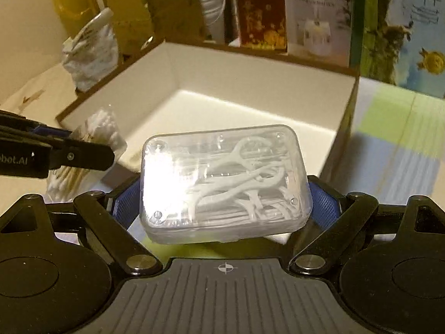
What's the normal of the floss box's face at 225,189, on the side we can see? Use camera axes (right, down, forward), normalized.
x=-0.07, y=-0.48, z=-0.87
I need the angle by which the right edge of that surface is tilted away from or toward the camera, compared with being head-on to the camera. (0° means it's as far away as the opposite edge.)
4 deg toward
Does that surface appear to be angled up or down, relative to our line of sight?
up
